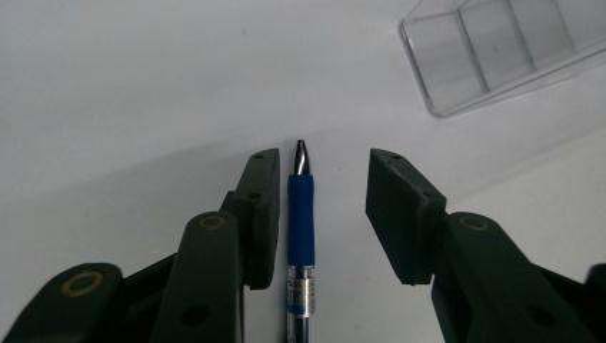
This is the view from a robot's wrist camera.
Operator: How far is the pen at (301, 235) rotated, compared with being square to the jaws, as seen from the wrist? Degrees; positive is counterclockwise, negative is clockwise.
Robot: 0
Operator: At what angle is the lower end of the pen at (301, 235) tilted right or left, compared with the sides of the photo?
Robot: 0°
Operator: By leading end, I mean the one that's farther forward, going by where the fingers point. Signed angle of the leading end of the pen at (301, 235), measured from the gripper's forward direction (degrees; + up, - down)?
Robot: 65
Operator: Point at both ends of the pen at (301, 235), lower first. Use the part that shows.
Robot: (300, 342) and (301, 140)
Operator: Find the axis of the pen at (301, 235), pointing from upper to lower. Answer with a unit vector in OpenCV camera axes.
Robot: x=0.00, y=0.99, z=-0.13
